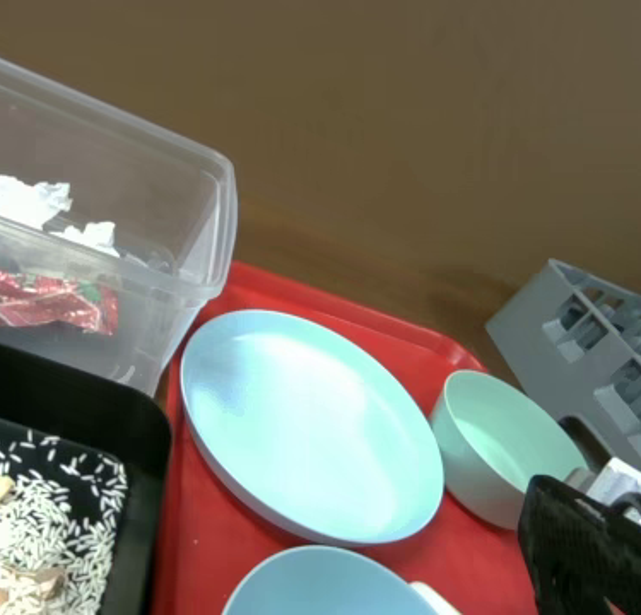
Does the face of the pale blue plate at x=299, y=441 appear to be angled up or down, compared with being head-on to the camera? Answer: up
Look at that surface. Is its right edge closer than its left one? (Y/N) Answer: N
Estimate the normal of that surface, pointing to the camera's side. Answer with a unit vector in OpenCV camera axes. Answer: [0.46, -0.75, -0.48]
